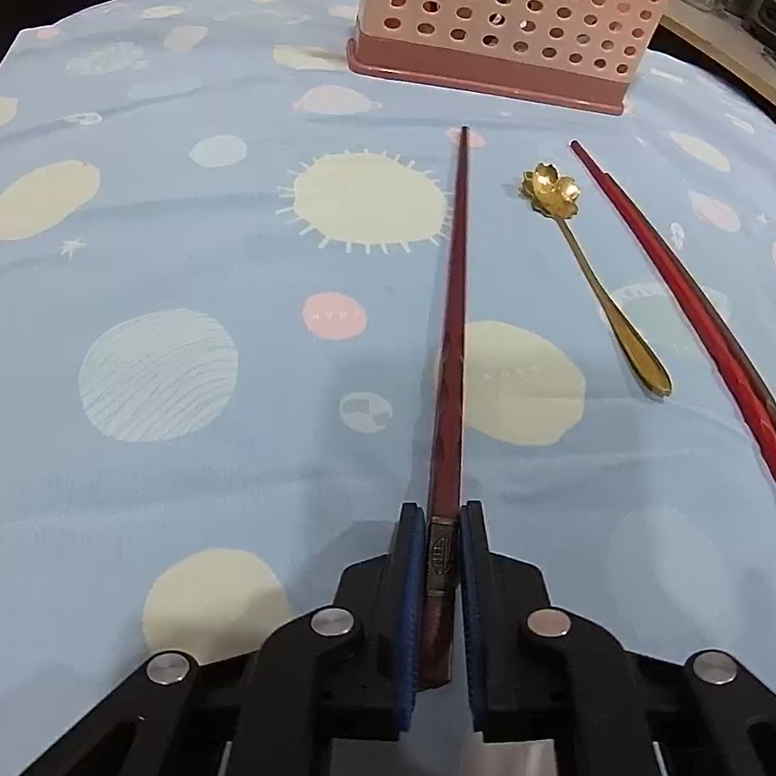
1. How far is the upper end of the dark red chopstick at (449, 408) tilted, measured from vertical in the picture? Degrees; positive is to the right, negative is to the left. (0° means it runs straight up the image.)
3
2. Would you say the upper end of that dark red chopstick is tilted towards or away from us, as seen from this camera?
Away from us
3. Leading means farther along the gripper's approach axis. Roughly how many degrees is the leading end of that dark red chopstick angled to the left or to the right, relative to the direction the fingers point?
To the right by 4 degrees
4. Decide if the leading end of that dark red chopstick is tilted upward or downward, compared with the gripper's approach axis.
Upward
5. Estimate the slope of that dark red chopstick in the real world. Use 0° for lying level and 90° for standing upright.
2 degrees
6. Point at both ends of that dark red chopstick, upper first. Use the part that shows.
(464, 126) and (432, 689)
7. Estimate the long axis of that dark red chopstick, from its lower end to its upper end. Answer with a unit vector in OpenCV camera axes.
(0.12, -0.79, 0.60)
